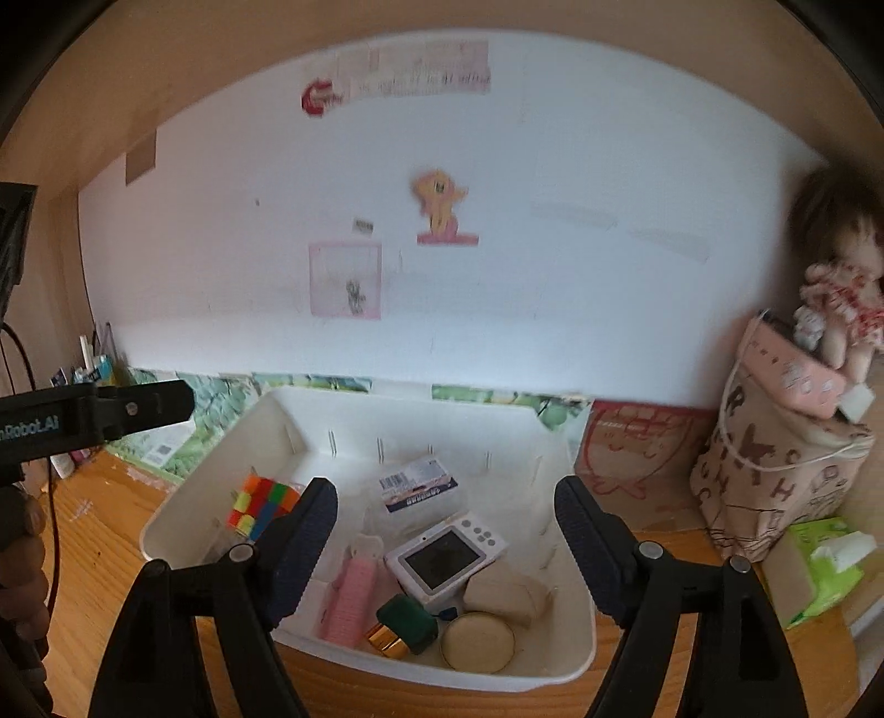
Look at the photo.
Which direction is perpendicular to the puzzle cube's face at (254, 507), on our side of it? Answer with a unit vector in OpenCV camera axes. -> [-0.25, -0.73, -0.64]
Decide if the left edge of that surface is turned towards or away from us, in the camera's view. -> away
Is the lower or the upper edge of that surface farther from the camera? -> upper
